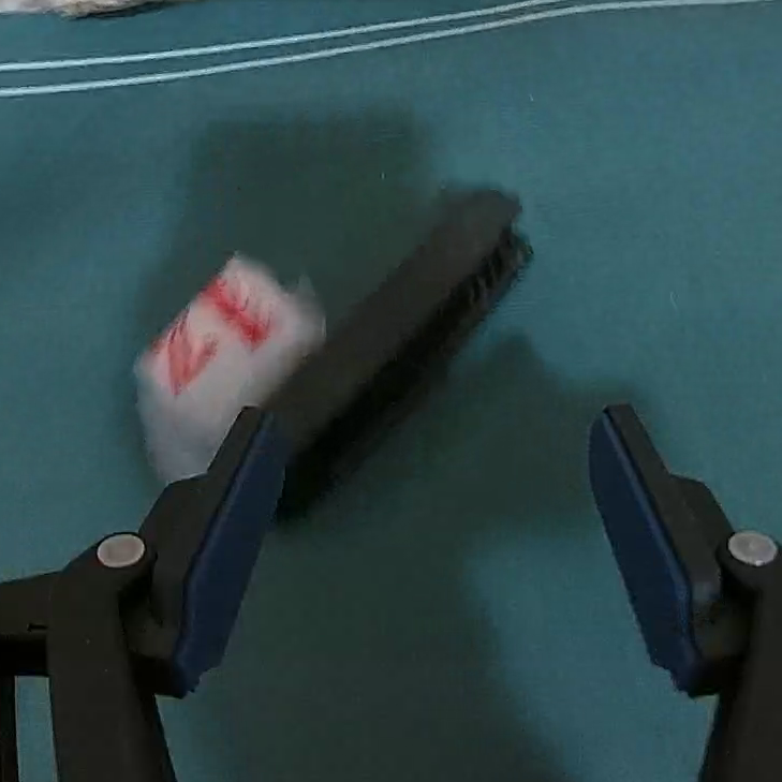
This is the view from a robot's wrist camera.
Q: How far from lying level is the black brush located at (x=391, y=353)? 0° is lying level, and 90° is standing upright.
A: 2°
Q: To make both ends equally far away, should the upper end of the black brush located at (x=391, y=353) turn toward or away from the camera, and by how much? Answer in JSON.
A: {"turn": "toward", "degrees": 11}
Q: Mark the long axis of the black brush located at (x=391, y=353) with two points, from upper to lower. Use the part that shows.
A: (x=518, y=202) and (x=262, y=501)
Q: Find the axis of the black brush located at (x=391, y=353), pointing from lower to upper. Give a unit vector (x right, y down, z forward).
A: x=0.64, y=-0.76, z=0.13
